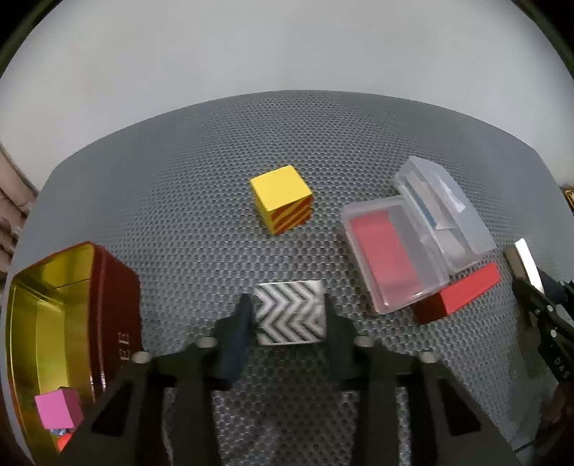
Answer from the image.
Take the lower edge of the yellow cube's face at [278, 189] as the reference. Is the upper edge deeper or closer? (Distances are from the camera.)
Deeper.
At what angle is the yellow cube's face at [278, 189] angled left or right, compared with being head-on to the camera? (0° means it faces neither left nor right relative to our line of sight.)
3° left.
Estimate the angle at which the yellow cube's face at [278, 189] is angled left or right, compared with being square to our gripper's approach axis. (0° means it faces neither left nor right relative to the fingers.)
2° left.
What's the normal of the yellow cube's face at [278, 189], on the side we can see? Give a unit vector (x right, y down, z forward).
(0.00, -0.49, -0.87)
